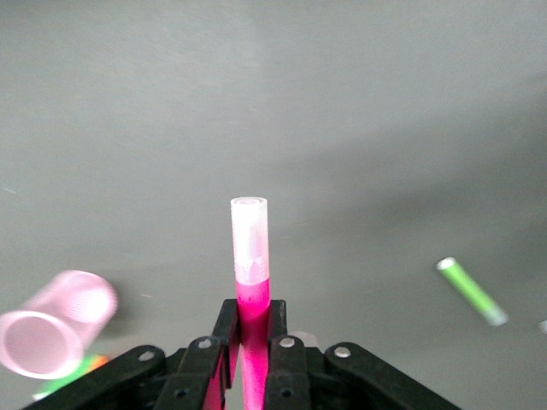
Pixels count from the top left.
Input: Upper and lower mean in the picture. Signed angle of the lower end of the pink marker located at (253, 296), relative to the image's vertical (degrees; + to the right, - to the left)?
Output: 2
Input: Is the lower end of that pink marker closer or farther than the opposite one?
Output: Farther
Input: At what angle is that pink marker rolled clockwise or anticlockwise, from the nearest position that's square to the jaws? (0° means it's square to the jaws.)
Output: 0 deg
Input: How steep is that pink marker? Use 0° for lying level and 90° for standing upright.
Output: 9 deg
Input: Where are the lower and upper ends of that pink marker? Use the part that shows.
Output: (256, 409) and (250, 197)
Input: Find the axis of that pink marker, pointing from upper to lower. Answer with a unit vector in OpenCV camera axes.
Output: x=0.01, y=0.99, z=0.15
